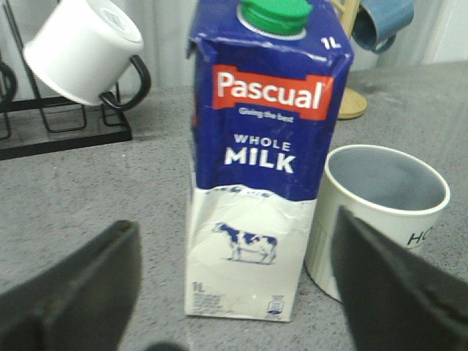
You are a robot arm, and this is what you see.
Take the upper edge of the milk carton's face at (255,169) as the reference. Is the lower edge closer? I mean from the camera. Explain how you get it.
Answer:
Normal (right, down, forward): [-0.04, 0.56, -0.83]
Result: No
